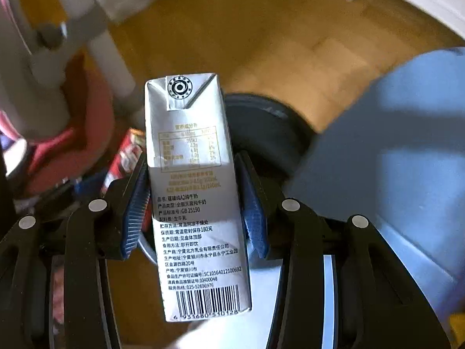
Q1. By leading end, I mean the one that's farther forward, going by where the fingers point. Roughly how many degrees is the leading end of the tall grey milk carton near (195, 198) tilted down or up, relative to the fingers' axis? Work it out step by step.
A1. Ends: upper (180, 74); lower (211, 318)
Axis, lower to upper (right, down, forward): [-0.16, -0.98, 0.06]
Fingers: [-0.16, -0.53, 0.83]
Result: Up by 53°.

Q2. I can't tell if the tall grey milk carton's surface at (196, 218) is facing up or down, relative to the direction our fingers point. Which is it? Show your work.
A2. Normal (right, down, forward): [0.12, -0.09, -0.99]
Fingers: [-0.16, -0.53, 0.83]
Result: Up.

